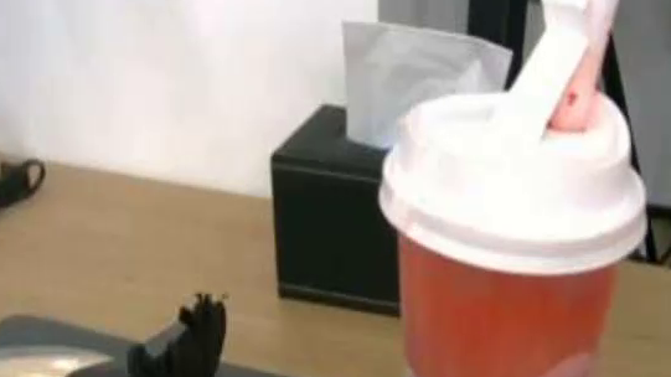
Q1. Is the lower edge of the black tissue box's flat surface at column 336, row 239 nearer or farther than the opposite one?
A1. farther

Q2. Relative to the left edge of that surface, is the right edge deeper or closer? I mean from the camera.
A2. closer

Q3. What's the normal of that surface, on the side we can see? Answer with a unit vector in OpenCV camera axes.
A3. [-0.40, 0.38, -0.83]

